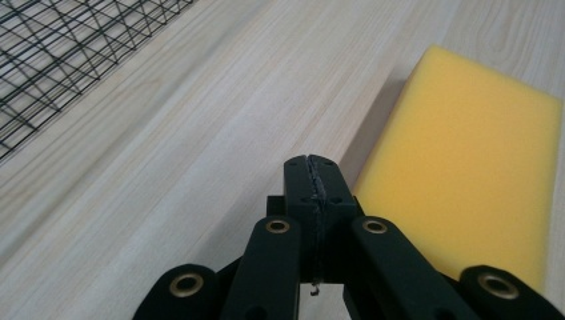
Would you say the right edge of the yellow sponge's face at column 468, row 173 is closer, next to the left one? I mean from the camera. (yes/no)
no

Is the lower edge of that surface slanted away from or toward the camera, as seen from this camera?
toward the camera

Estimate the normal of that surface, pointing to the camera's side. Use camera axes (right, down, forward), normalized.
x=0.08, y=-0.45, z=-0.89

